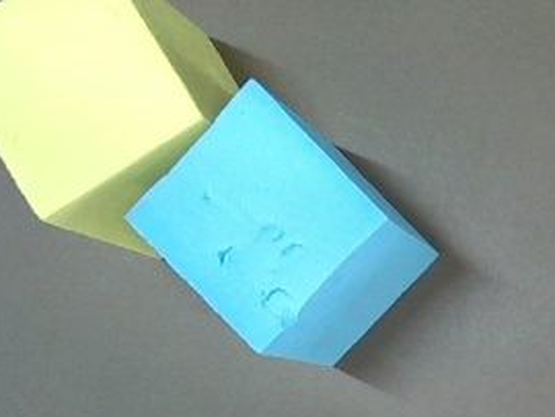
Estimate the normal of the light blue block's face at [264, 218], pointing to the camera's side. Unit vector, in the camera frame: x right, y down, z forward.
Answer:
[-0.44, -0.20, -0.87]
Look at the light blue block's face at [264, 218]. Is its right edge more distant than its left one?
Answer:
no
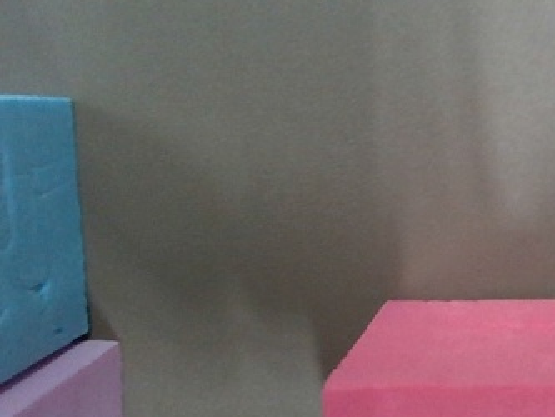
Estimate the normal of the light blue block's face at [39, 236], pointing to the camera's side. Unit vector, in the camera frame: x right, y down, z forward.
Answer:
[0.97, 0.00, -0.26]
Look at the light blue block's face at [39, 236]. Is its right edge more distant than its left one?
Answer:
yes
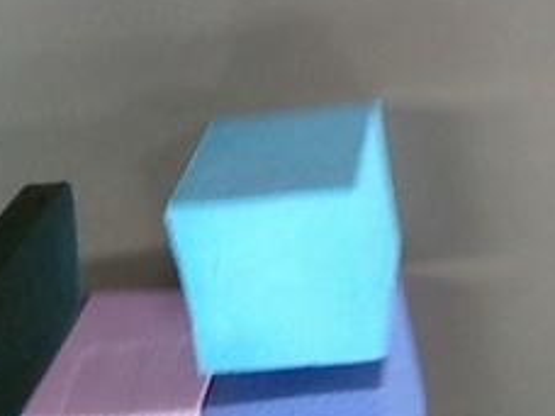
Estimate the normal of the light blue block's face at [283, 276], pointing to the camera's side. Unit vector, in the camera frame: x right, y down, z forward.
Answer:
[-0.14, 0.55, -0.82]
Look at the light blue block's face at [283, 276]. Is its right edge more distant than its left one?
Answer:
no
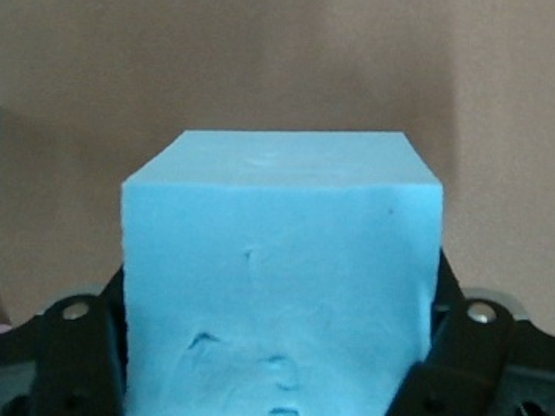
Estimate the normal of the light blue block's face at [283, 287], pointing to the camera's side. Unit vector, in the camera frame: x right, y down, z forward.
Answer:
[-0.02, 0.29, -0.96]
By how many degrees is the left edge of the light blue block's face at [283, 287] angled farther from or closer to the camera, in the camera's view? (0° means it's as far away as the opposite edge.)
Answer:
0°
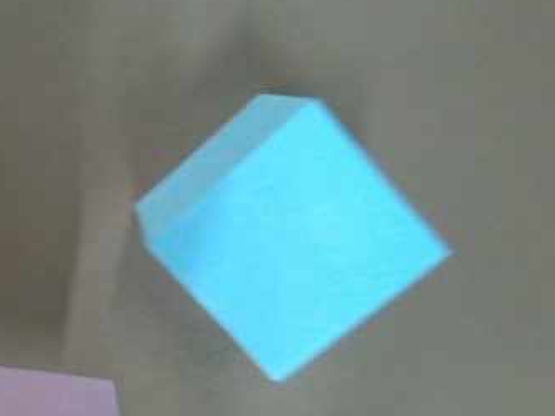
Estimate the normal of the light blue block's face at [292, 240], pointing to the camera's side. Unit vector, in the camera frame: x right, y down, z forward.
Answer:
[0.21, 0.19, -0.96]
